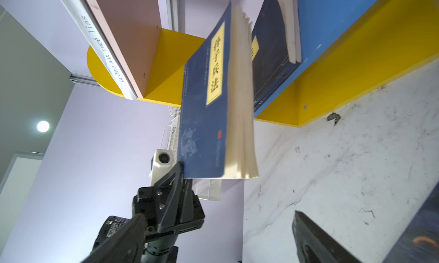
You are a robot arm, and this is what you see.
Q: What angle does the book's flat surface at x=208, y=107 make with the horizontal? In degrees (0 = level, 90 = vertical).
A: 25°
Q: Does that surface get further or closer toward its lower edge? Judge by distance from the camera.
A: Closer
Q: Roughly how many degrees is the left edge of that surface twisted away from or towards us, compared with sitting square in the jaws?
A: 56° away
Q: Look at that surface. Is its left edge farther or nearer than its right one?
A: Farther
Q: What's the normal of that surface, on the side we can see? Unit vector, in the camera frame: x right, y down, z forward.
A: x=-0.81, y=-0.16, z=-0.56
